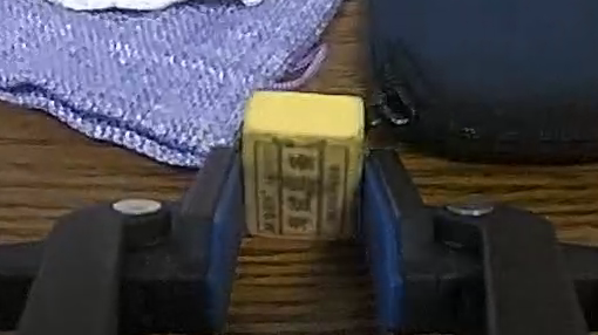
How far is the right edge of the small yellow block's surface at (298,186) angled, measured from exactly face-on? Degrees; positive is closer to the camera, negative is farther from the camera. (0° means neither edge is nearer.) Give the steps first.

Normal (right, down, forward): [-0.06, 0.70, -0.71]
Result: 5

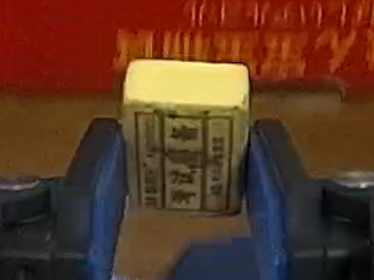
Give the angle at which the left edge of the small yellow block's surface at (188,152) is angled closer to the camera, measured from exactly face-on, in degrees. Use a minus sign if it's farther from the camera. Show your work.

Normal (right, down, forward): [-0.08, 0.53, -0.84]
Result: -5

